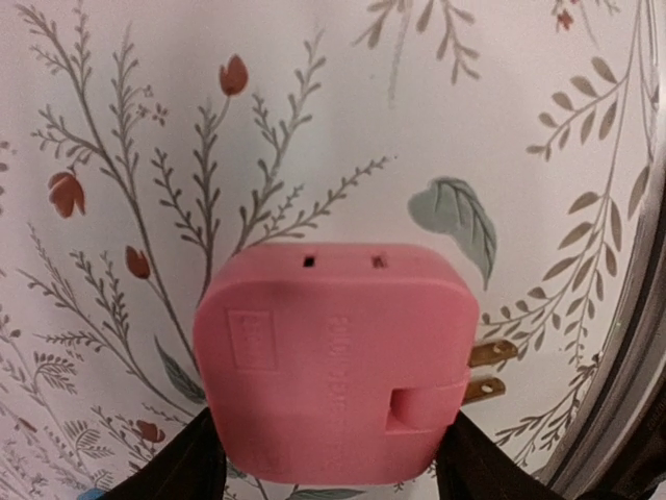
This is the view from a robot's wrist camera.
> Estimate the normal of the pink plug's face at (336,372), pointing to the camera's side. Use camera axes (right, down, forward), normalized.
x=0.01, y=0.36, z=-0.93
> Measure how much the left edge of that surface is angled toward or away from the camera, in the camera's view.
Toward by 1 degree.
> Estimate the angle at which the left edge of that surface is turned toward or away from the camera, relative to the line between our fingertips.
0 degrees.
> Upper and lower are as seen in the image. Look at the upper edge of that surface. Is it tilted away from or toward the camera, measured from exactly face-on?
Toward.
